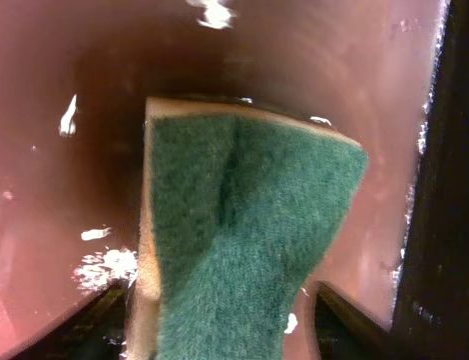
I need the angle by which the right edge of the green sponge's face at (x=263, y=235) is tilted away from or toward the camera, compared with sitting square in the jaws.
away by 8 degrees

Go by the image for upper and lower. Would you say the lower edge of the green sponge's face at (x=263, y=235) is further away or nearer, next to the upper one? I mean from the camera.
further away

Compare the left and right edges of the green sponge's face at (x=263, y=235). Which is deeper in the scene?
right

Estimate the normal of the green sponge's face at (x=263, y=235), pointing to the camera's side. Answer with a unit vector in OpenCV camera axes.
(0.17, 0.23, -0.96)

